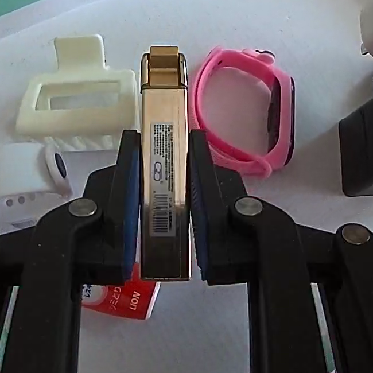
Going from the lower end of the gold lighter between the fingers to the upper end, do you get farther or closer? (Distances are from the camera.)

farther

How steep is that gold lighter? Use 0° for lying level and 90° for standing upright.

3°

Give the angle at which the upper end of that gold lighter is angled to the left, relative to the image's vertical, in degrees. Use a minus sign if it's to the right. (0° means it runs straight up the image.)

1

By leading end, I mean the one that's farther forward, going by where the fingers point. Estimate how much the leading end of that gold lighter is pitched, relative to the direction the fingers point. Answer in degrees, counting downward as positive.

-45

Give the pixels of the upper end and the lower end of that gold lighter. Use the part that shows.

(163,46) and (166,280)

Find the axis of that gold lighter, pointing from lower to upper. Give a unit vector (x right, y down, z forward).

x=-0.03, y=-0.99, z=0.14

